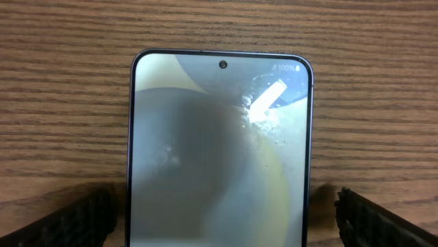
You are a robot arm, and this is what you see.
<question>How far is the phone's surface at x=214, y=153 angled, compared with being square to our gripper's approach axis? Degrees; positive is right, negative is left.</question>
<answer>3</answer>
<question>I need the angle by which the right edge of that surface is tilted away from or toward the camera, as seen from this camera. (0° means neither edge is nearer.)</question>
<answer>away by 1°</answer>
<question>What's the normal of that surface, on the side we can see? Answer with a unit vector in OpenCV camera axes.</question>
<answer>x=0.04, y=0.02, z=-1.00</answer>
